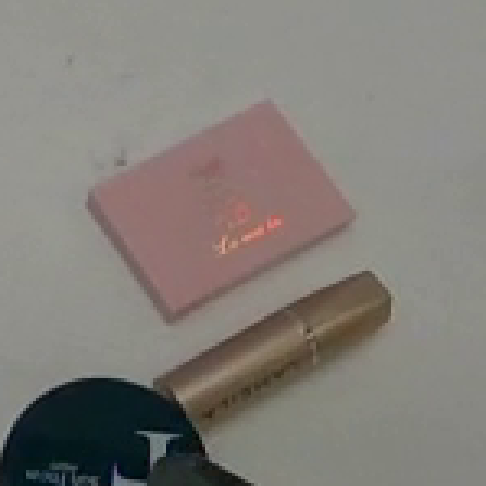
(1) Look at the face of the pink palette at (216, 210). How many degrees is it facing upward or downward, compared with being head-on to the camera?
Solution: Upward by 26 degrees
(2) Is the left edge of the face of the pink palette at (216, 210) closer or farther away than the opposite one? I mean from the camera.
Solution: Closer
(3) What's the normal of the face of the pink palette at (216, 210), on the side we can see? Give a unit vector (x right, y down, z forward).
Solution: [0.22, -0.41, -0.88]
